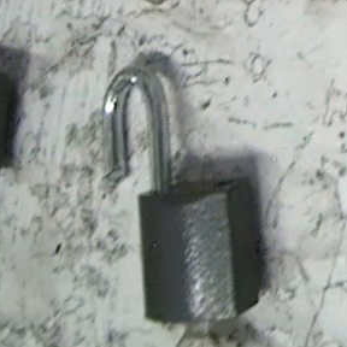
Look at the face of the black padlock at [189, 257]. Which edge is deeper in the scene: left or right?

The left edge

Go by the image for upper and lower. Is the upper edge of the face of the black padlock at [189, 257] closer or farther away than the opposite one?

Closer

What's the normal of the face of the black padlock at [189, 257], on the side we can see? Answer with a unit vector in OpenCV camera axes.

x=-0.73, y=0.22, z=-0.64

